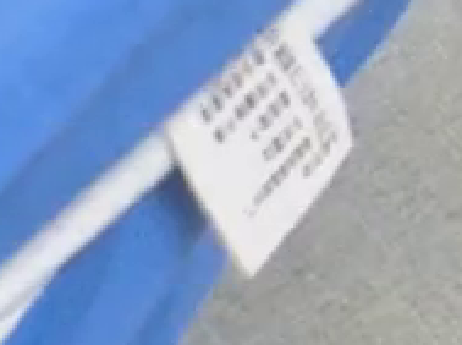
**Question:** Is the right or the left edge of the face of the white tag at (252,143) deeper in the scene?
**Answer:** Right.

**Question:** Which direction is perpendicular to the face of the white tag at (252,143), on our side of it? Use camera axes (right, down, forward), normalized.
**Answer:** [0.82, -0.03, -0.57]

